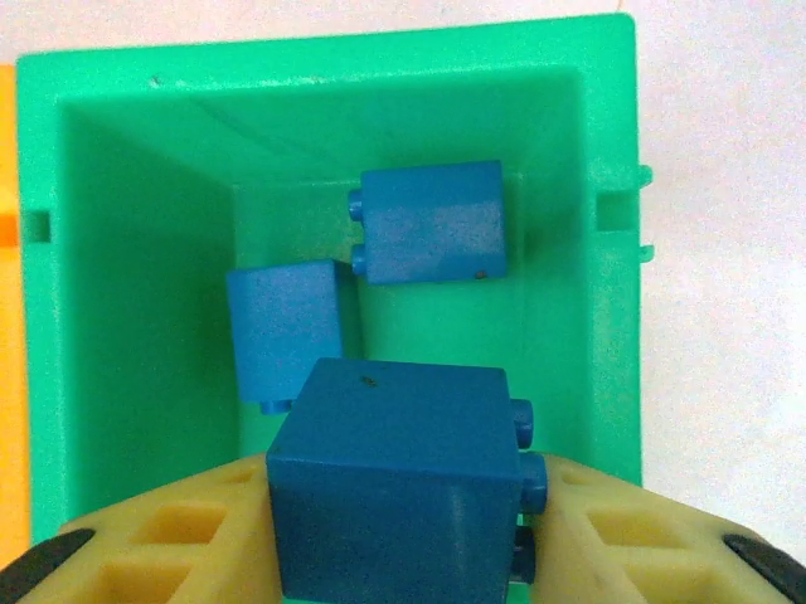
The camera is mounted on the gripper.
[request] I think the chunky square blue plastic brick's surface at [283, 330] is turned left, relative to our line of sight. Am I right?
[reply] Yep
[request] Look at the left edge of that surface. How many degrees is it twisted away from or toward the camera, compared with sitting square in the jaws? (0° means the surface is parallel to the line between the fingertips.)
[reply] Away by 5 deg
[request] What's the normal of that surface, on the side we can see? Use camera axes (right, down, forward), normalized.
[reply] (-0.09, -0.02, -1.00)
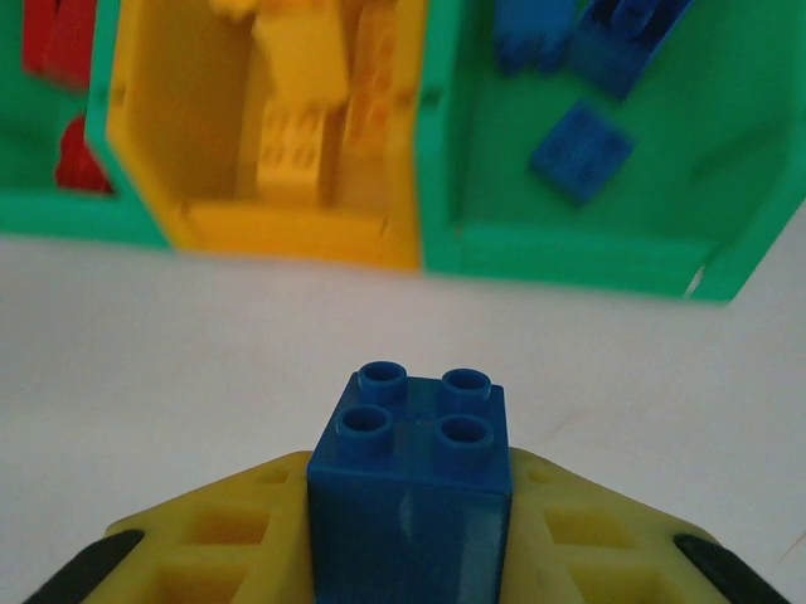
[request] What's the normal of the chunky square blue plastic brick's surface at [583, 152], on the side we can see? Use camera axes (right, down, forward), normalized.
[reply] (-0.28, 0.01, -0.96)
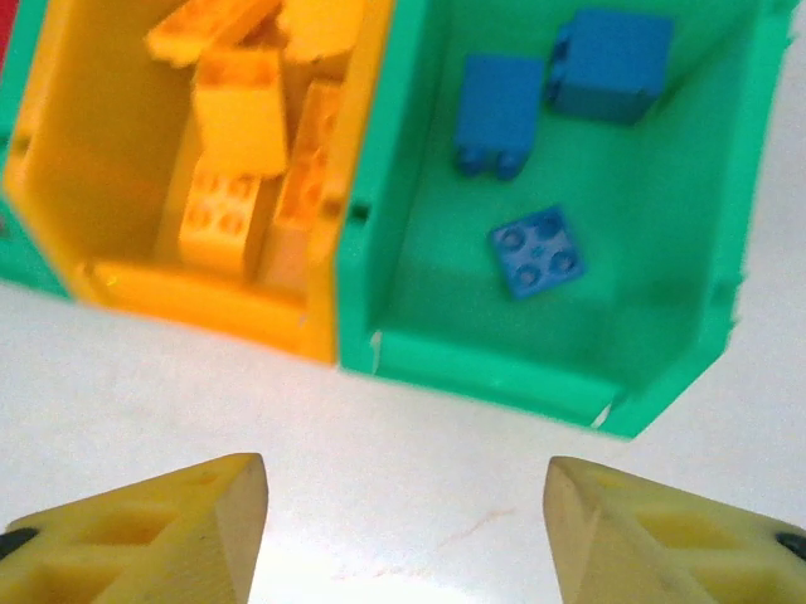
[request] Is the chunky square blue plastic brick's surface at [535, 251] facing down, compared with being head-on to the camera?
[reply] Nope
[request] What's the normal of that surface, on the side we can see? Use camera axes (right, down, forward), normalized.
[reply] (-0.13, -0.12, -0.98)
